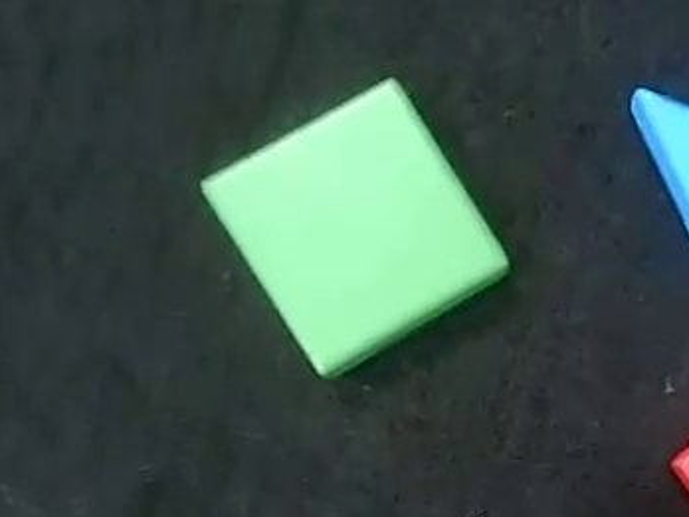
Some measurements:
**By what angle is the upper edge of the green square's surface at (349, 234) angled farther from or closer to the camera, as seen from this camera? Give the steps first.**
Normal (right, down, forward): (-0.15, -0.23, -0.96)
Result: farther from the camera by 15°

